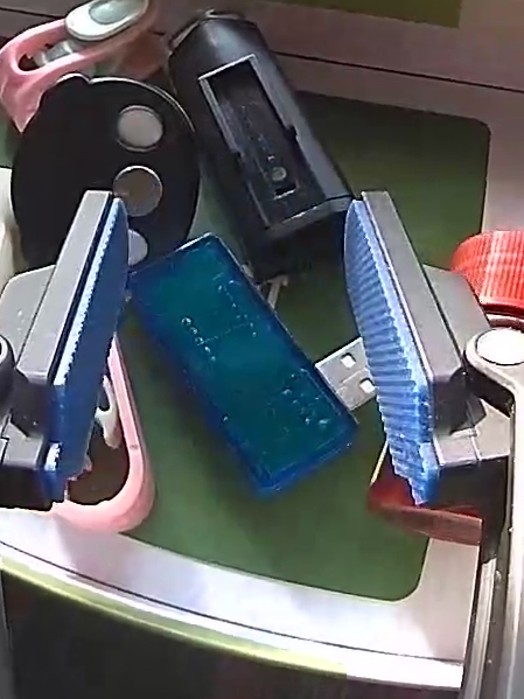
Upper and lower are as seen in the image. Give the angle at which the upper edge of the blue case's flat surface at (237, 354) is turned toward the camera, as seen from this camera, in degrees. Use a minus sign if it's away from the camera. -13
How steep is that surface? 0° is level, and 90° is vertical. 7°
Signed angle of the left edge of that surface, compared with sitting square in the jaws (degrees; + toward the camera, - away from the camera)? -5
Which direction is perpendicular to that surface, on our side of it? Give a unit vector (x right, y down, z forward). [-0.04, -0.24, -0.97]
